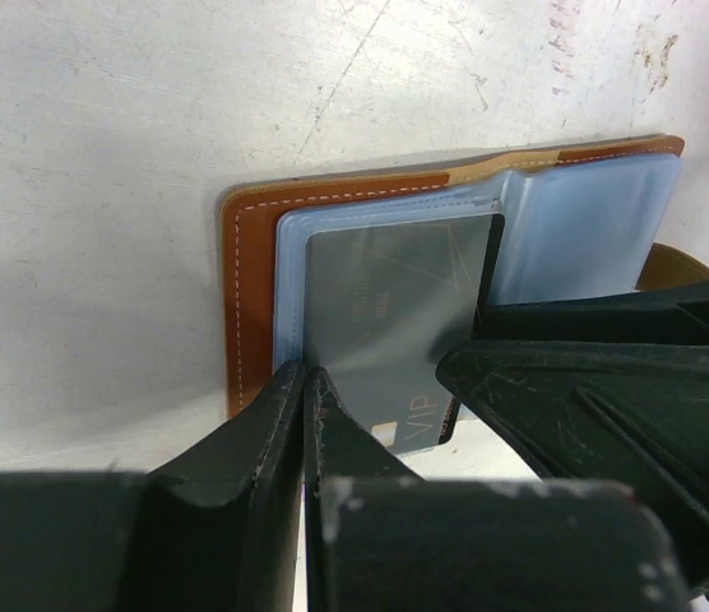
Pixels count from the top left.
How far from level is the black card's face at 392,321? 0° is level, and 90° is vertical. 6°
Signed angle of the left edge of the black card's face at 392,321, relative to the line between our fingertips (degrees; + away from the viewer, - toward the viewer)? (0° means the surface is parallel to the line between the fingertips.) -24
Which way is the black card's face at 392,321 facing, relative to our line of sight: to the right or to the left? to the right
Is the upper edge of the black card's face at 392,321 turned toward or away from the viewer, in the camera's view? toward the viewer
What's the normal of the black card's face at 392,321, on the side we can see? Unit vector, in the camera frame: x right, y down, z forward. [0.44, 0.45, -0.77]
